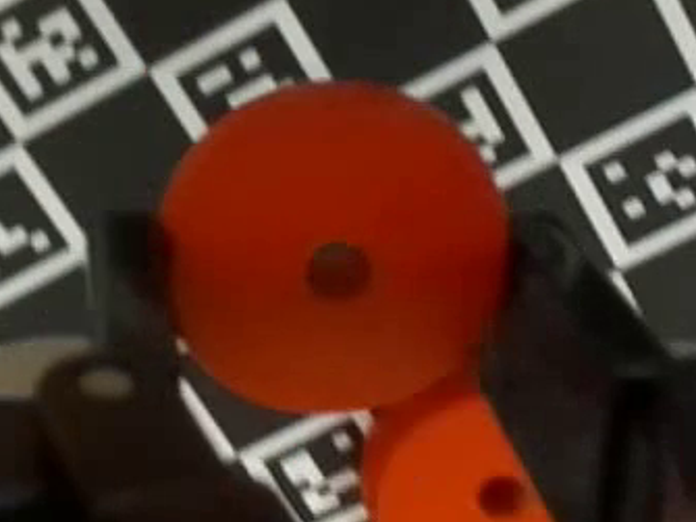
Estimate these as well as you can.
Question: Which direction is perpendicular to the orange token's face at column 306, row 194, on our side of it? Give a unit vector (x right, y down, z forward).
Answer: x=0.16, y=0.22, z=-0.96

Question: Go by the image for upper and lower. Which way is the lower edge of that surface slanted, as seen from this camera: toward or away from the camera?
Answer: away

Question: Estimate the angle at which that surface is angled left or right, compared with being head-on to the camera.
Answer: 8 degrees right

